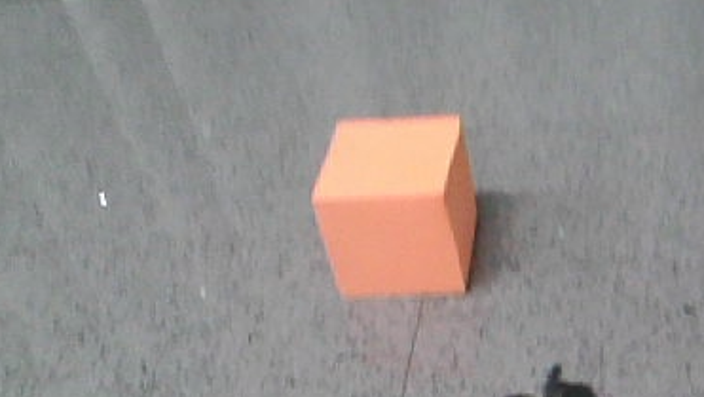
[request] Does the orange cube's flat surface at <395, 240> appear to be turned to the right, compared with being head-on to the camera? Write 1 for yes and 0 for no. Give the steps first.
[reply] Normal (right, down, forward): x=-0.16, y=0.65, z=-0.74
Result: 0
